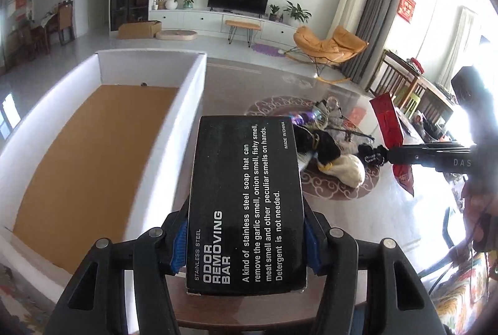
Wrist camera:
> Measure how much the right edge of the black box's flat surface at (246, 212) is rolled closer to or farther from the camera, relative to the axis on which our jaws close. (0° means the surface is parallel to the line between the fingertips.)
0°
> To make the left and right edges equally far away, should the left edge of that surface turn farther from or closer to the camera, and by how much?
Turn it 1° farther from the camera
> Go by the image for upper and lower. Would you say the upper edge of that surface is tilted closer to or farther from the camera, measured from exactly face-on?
Farther
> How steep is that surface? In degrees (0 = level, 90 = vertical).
16°
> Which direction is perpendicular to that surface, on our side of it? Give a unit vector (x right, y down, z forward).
[0.03, -0.42, -0.91]
